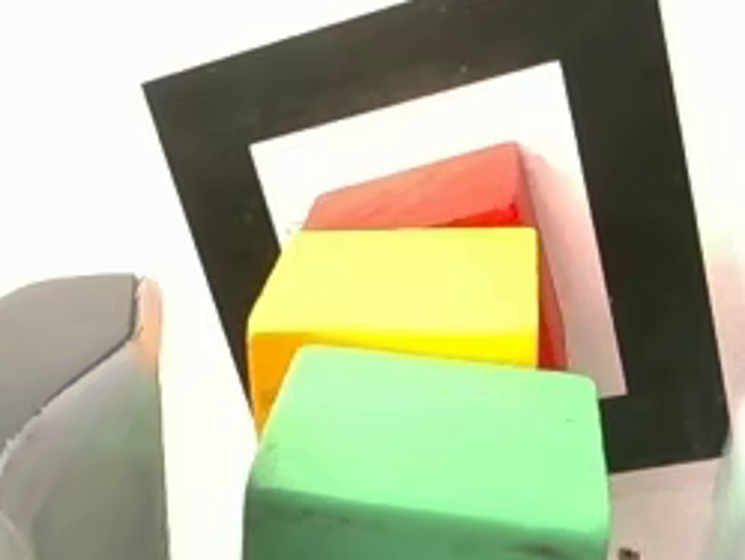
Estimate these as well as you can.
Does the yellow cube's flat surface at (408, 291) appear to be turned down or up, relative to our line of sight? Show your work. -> Normal (right, down, forward): (-0.08, -0.91, -0.42)
Result: Up
